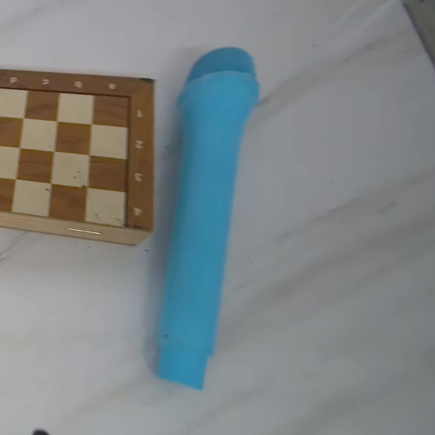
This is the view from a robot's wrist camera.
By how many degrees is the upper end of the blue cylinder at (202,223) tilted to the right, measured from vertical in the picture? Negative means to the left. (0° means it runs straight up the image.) 8
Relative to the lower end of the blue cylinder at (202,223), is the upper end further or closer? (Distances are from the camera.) further
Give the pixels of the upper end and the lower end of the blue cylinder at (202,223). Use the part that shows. (228,47) and (178,383)
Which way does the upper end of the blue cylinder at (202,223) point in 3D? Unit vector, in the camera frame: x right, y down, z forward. [0.09, -0.92, 0.39]
